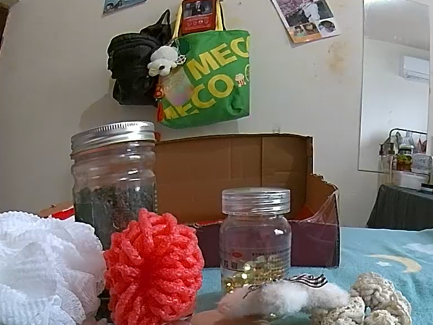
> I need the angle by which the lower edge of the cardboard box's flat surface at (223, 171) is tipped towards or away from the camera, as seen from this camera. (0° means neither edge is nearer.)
0°.
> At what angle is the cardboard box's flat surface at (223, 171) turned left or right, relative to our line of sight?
8° left.
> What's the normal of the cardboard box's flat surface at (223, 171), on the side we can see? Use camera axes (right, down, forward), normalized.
[-0.16, -0.02, -0.99]
